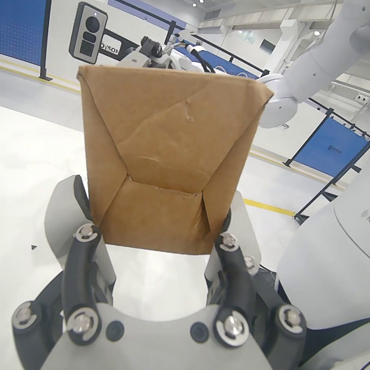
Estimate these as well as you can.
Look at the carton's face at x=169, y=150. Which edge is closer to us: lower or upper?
The upper edge.
